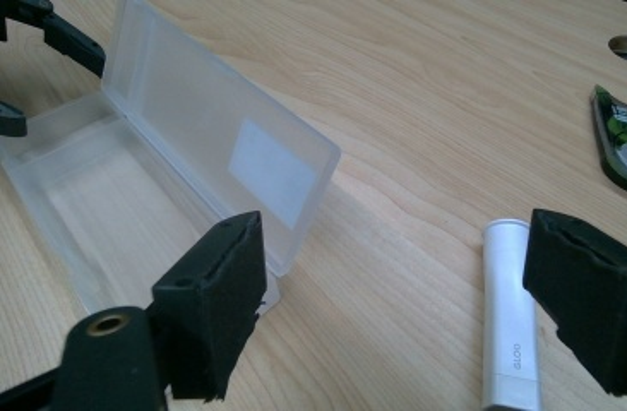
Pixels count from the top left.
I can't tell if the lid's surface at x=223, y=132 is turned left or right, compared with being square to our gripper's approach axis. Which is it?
left
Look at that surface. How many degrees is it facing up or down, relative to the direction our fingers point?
up by 9 degrees
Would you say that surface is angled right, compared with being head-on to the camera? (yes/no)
no
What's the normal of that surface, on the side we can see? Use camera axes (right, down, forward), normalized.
x=-0.67, y=0.13, z=-0.73
